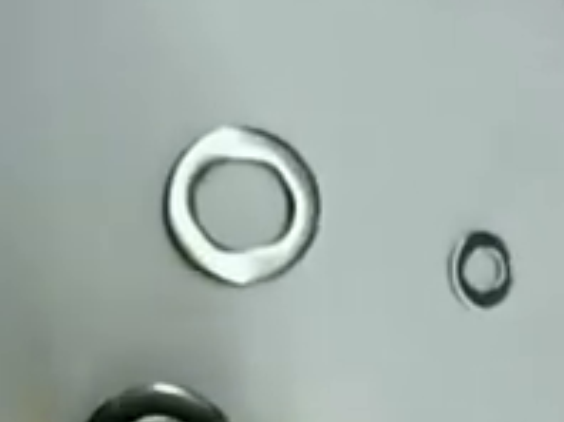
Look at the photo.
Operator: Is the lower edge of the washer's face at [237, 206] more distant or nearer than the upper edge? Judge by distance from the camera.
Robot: nearer
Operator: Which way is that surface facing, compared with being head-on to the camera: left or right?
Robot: right
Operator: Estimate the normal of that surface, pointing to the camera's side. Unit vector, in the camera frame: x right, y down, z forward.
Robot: [0.23, -0.21, -0.95]
